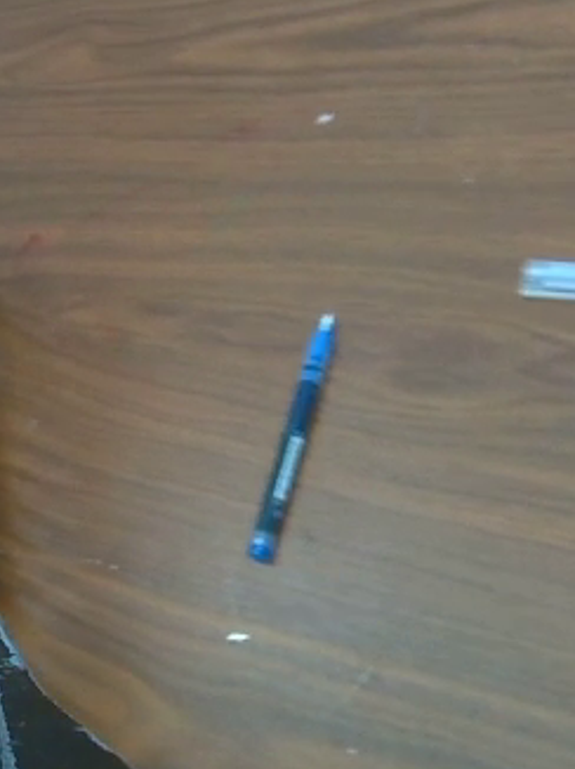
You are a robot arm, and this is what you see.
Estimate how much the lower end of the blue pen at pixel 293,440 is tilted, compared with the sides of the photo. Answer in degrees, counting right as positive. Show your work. Ends: lower 258,561; upper 330,314
Result: -16
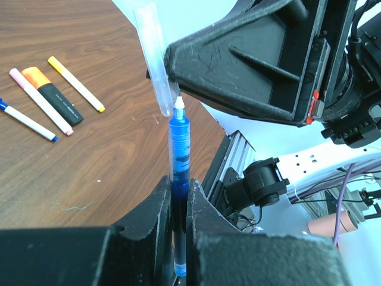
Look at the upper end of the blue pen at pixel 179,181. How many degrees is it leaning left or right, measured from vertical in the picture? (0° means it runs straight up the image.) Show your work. Ends: upper 179,96; lower 179,276
Result: 0°
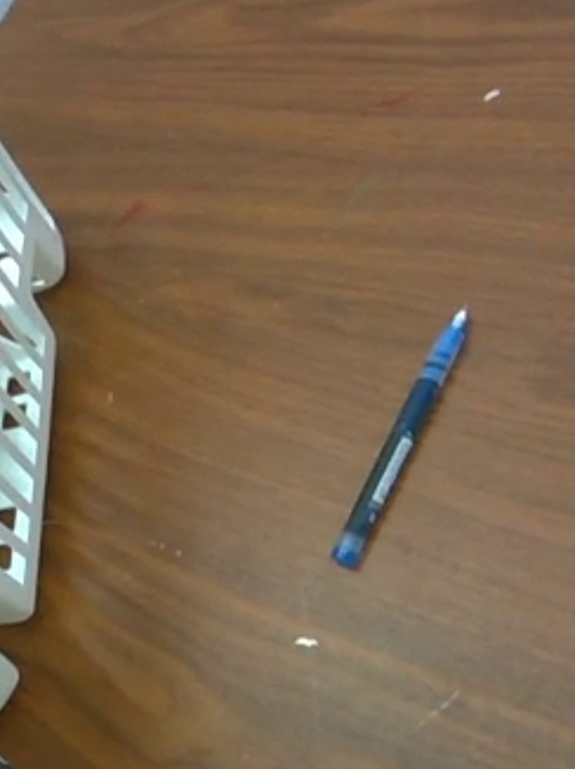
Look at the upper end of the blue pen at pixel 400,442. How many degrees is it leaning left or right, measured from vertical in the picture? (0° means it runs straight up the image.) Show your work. Ends: upper 465,310; lower 340,564
Result: 26° right
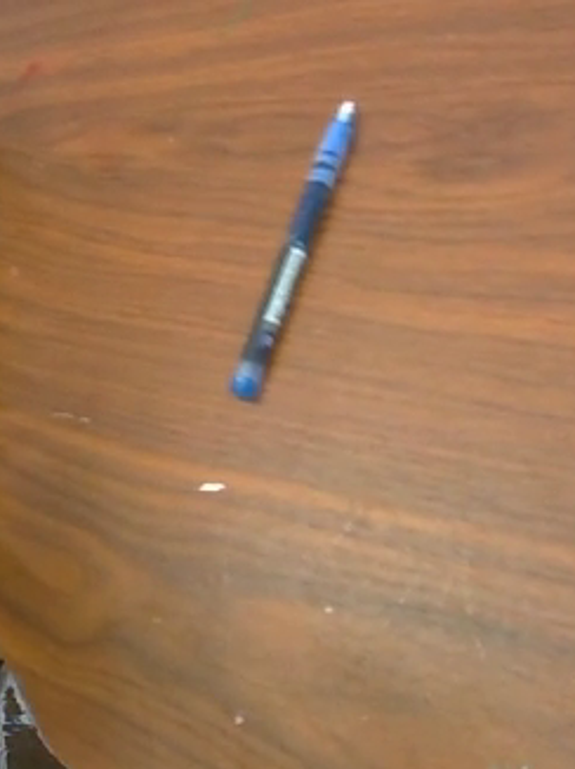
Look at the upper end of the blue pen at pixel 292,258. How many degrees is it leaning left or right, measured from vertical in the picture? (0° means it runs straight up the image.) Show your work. Ends: upper 351,102; lower 239,397
Result: 21° right
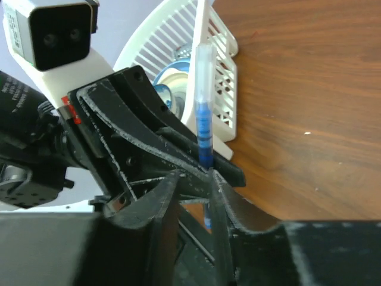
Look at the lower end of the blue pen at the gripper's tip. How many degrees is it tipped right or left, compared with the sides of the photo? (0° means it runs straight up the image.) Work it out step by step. Ends: lower 205,169; upper 204,43
Result: 0°
